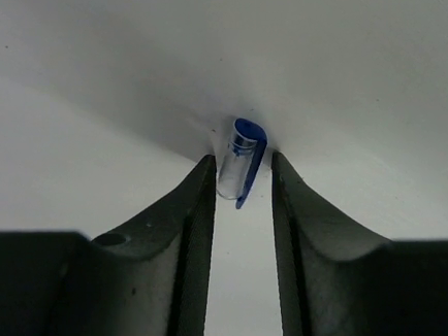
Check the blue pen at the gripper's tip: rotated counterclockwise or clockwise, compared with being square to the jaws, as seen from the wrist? clockwise
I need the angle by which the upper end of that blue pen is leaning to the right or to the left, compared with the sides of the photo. to the right by 20 degrees
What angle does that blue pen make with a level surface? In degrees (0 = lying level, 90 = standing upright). 0 degrees
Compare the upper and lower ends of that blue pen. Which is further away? the lower end
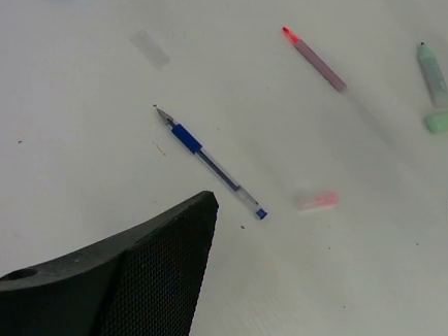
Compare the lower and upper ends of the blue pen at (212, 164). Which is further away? the upper end
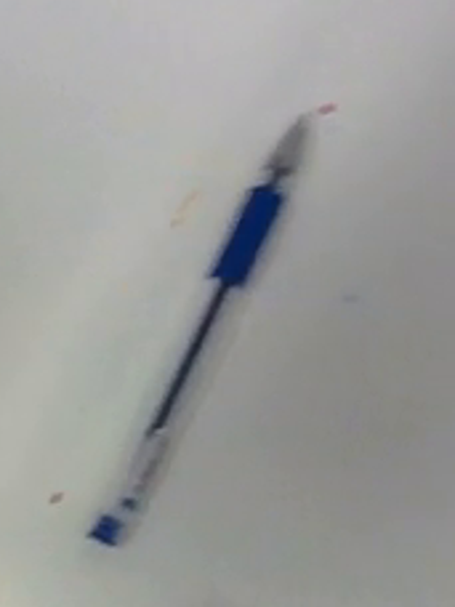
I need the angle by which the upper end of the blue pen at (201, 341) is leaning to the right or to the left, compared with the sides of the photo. to the right by 24 degrees
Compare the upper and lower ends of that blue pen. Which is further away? the upper end
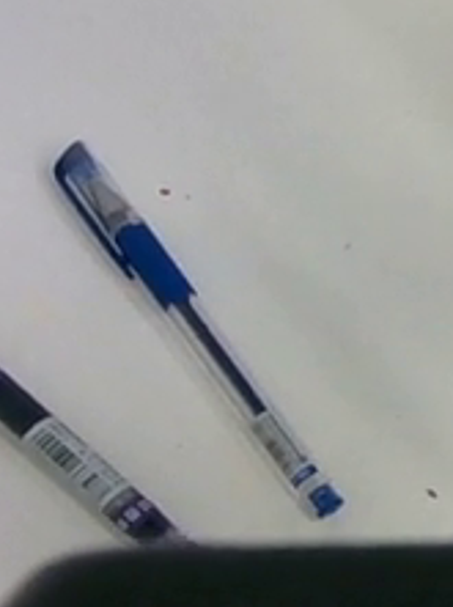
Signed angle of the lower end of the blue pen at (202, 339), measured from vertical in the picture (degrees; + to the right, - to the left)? 36
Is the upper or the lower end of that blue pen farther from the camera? the upper end
